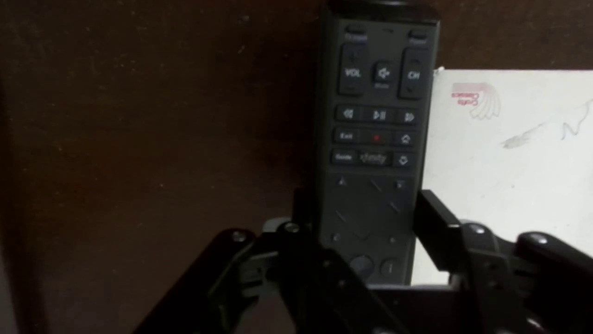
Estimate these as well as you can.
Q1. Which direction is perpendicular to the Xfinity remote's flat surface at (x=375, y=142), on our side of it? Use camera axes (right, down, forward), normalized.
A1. [0.03, 0.24, -0.97]

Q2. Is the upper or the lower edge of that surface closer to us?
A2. Upper.

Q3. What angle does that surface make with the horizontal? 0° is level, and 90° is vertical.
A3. 3°.

